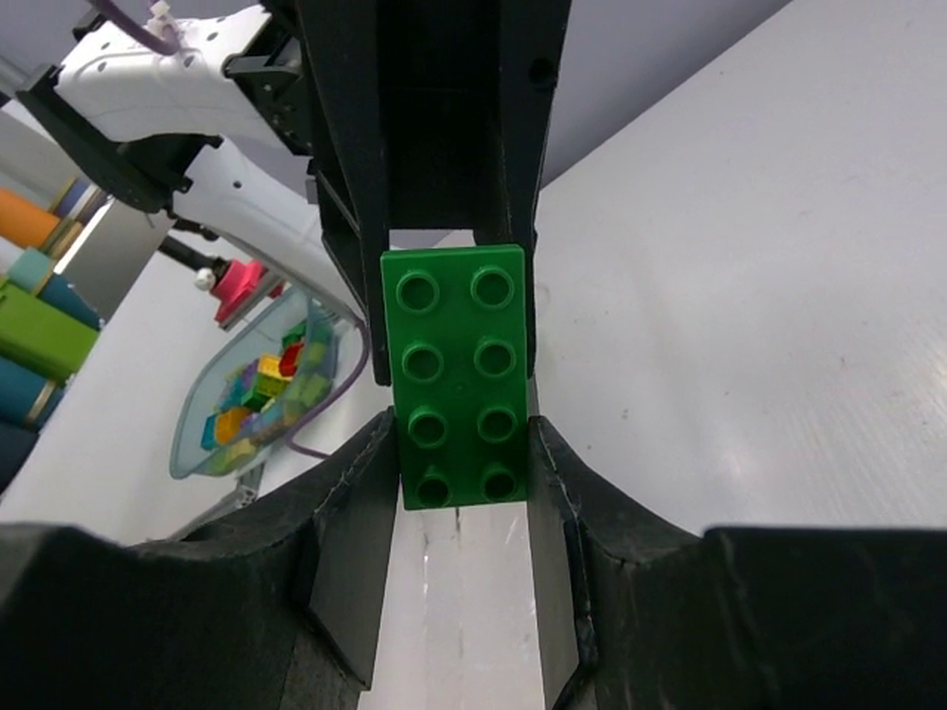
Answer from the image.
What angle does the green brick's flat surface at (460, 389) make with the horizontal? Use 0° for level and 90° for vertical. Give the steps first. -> Normal (right, down, forward): [0.03, 0.26, -0.96]
Up: [-0.67, -0.50, -0.54]
Result: 68°
